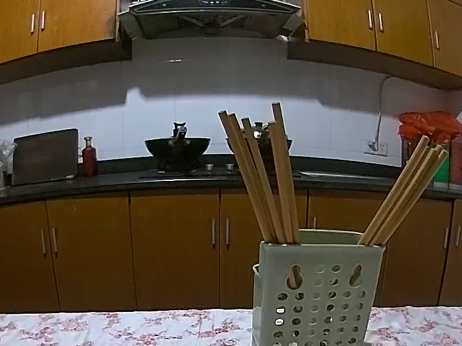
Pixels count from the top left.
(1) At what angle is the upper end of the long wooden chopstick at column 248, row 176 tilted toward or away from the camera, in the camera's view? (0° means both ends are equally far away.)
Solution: toward the camera by 15 deg
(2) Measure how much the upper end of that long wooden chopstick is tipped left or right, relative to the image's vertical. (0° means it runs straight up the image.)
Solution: left by 19 deg
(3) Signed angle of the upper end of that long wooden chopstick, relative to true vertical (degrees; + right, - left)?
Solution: -19
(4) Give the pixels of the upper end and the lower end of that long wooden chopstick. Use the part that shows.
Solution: column 225, row 109 and column 270, row 243
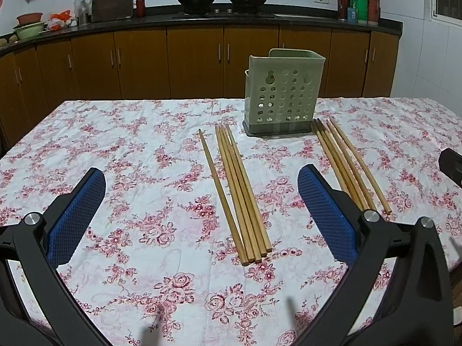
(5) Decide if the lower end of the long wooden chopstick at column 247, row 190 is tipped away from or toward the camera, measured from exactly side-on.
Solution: toward the camera
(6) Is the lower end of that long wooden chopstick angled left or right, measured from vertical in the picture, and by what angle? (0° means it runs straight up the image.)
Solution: right by 18 deg
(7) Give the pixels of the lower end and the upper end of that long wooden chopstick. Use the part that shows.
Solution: column 267, row 255 and column 226, row 124
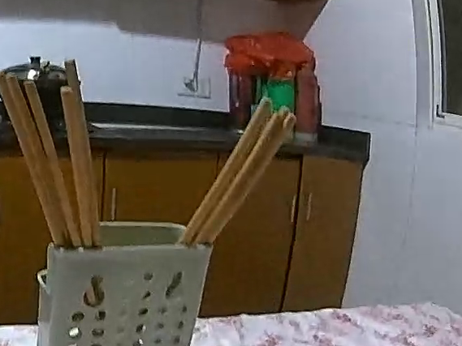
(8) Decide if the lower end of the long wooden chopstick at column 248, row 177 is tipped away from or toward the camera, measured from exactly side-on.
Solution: away from the camera
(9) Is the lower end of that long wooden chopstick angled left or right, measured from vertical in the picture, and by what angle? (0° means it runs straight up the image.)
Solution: left by 33 deg
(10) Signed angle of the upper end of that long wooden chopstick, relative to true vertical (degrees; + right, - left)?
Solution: 27
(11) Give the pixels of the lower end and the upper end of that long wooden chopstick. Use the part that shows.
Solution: column 204, row 242 and column 289, row 111
